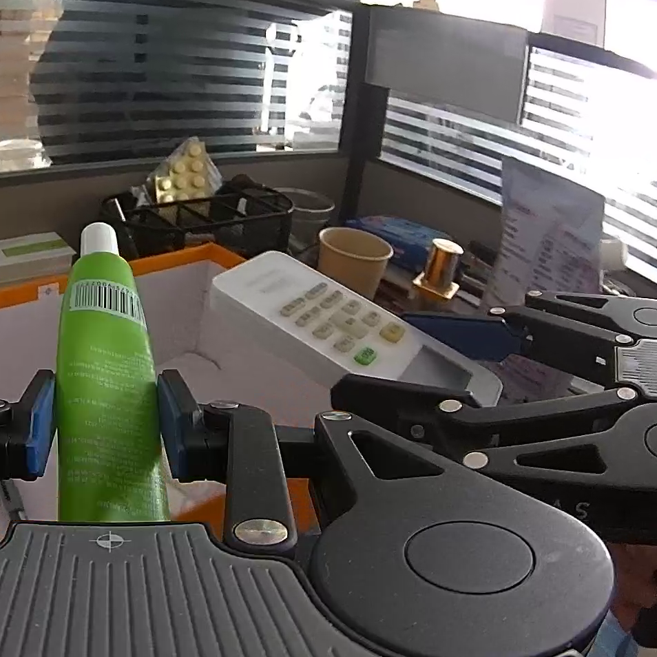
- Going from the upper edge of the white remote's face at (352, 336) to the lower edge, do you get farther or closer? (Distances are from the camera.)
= Closer
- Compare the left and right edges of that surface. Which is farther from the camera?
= Right
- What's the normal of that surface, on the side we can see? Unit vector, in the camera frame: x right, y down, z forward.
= [0.28, -0.73, -0.63]
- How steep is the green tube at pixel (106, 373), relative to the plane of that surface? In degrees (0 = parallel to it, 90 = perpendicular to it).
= 2 degrees
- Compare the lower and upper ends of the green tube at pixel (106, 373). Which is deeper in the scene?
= Upper
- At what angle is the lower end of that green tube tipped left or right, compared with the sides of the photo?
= Right by 3 degrees
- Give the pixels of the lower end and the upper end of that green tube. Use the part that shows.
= (114, 523) and (99, 223)
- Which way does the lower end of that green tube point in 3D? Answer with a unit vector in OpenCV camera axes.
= [0.34, 0.71, -0.61]
